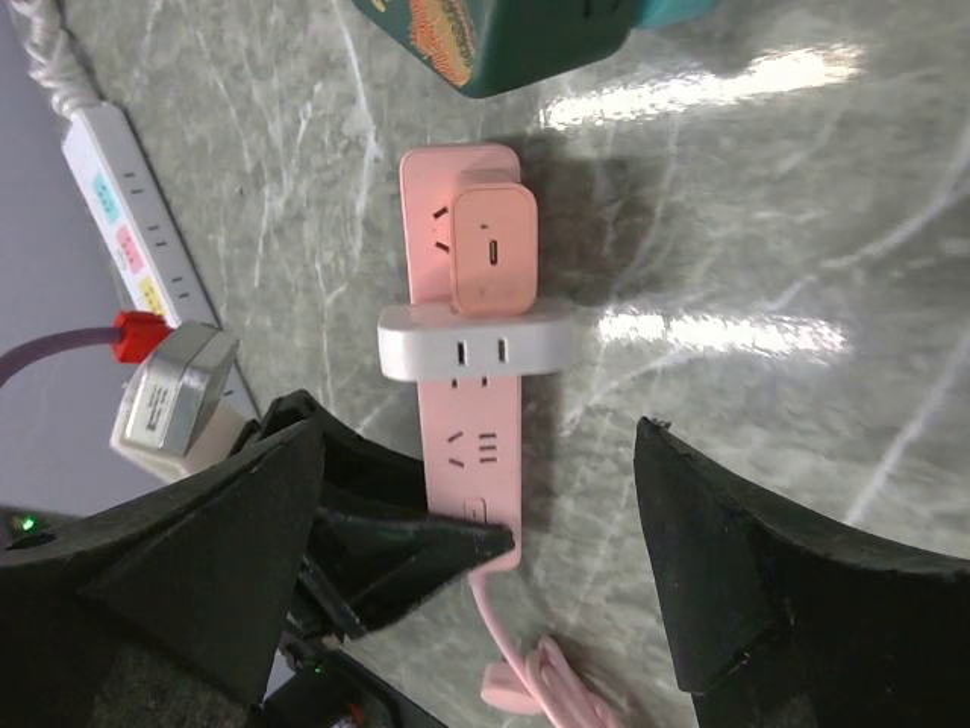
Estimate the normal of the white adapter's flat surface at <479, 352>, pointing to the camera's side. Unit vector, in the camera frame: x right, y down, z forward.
(0.07, 0.33, -0.94)
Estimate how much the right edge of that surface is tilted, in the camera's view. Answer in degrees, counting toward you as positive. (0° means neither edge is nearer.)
-4
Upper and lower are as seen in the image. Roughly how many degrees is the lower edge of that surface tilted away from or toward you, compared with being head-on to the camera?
18° away
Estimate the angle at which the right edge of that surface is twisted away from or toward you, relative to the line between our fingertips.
6° away
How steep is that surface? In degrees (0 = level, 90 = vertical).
45°
